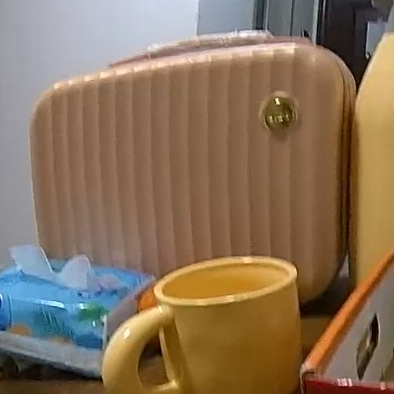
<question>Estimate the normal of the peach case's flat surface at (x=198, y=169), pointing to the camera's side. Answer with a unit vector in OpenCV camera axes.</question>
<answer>[-0.35, 0.15, -0.92]</answer>
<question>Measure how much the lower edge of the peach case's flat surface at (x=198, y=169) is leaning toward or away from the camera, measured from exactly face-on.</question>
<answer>away from the camera by 6°</answer>
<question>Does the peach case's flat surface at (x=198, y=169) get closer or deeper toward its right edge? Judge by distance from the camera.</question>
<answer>closer</answer>
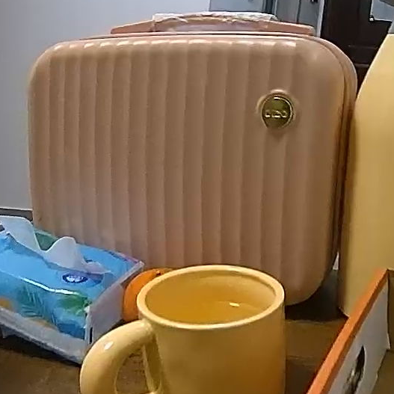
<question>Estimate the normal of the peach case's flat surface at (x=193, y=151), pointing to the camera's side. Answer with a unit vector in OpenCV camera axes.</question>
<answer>[-0.37, 0.22, -0.90]</answer>
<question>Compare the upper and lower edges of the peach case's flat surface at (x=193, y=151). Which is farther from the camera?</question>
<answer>the lower edge</answer>
